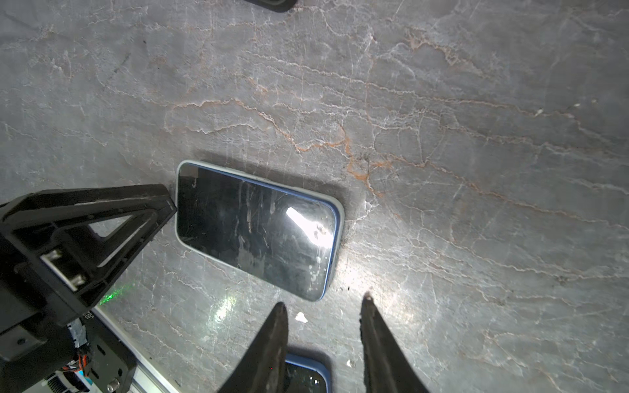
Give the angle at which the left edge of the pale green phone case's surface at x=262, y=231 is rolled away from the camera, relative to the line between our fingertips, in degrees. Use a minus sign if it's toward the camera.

19

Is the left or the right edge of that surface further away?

left

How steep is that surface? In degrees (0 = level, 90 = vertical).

2°

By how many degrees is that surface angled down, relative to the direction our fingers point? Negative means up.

-17

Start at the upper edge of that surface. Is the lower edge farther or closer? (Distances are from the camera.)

farther

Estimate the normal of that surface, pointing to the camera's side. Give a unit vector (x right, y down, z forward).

[-0.35, 0.19, -0.92]

